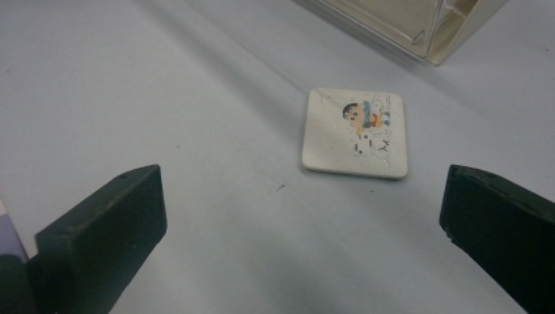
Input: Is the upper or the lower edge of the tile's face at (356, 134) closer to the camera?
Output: Lower.
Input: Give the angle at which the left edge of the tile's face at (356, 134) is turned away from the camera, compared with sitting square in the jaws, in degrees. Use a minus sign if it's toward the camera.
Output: 3
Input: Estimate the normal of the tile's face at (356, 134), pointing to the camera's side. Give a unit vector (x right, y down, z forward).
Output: (-0.05, -0.46, -0.89)
